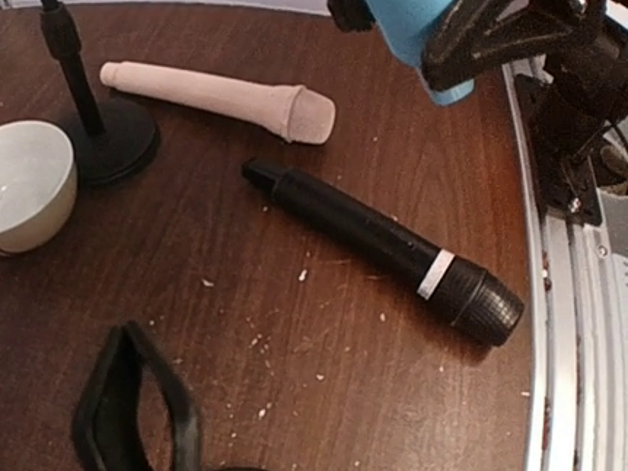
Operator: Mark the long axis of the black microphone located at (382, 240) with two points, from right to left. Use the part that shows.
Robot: (514, 328) and (244, 162)
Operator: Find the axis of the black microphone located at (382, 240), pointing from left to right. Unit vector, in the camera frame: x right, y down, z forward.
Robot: [0.81, 0.49, -0.34]
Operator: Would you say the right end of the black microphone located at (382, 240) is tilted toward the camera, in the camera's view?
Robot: Yes
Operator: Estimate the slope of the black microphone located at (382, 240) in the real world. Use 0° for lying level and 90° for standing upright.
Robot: 4°
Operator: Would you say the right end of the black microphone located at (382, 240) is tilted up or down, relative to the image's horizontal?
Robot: Down
